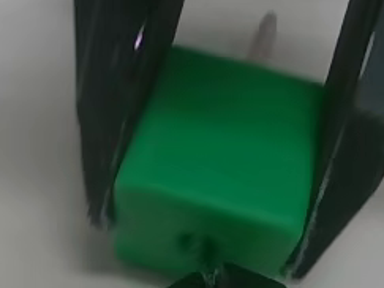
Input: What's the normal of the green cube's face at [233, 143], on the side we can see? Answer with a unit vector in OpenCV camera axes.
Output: x=0.09, y=-0.63, z=-0.77
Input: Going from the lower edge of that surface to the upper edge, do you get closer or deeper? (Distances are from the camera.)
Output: deeper
